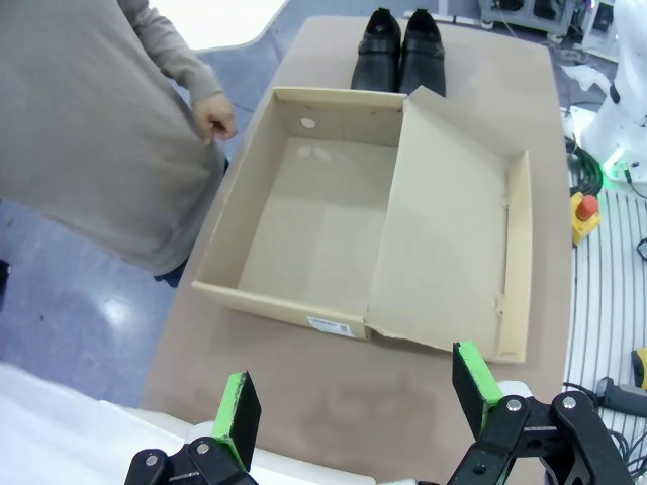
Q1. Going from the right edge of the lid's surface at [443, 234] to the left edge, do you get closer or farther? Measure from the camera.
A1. Closer.

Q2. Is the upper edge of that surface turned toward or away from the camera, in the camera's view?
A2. Away.

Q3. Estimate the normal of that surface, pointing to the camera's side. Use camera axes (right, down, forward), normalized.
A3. x=0.42, y=-0.23, z=-0.88

